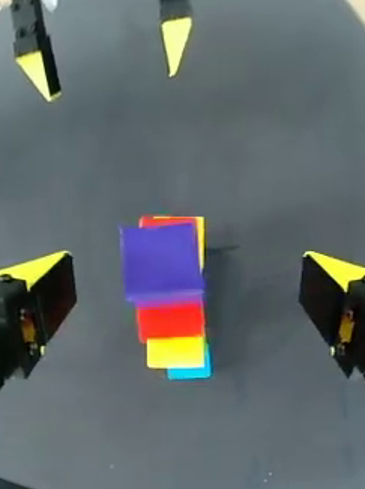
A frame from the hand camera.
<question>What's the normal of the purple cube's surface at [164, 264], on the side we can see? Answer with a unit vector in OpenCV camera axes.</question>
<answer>x=-0.11, y=-0.43, z=-0.90</answer>
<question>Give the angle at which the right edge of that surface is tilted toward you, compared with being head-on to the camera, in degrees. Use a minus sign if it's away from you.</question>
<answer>10</answer>
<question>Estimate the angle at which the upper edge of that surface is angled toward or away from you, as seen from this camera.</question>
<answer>Away from me by 22 degrees</answer>
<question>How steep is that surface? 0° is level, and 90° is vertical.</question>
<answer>10 degrees</answer>
